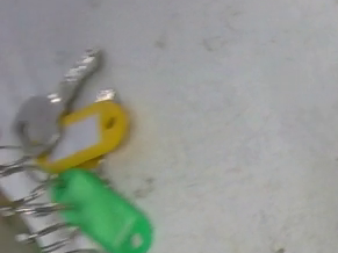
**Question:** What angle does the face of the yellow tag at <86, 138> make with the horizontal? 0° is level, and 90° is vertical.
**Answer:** 1 degree.

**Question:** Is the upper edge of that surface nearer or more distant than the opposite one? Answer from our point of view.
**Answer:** More distant.

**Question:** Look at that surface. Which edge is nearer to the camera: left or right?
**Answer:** The right edge.

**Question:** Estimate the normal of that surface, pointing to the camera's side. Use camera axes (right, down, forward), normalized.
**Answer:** x=-0.65, y=-0.16, z=-0.74

